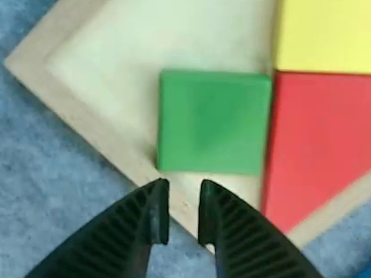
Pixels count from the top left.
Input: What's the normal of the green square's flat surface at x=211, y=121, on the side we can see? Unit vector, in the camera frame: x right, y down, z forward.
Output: [-0.04, 0.39, -0.92]
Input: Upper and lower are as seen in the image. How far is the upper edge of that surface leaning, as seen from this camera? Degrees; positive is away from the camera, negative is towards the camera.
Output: -21
